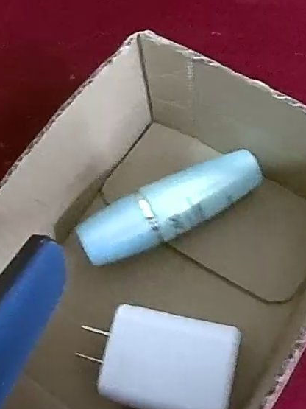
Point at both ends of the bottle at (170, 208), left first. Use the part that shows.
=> (83, 252) and (258, 162)
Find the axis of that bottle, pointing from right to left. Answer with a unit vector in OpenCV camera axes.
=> [-0.89, 0.45, -0.10]
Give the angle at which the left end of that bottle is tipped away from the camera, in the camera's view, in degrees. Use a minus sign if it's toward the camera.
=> -8
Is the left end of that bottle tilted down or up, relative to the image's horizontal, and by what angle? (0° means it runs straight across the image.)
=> 27° down
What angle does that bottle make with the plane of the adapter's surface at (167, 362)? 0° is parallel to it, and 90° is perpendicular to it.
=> 3°
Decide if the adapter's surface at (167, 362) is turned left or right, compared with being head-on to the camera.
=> Left
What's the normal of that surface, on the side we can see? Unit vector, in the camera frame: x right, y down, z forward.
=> [-0.15, -0.40, -0.90]
